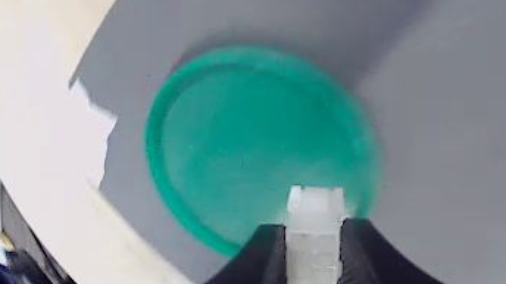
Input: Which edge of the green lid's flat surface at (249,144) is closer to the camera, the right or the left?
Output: Right
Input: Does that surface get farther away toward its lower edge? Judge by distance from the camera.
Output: Yep
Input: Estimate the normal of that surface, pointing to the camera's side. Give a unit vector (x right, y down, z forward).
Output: x=-0.29, y=0.24, z=-0.93
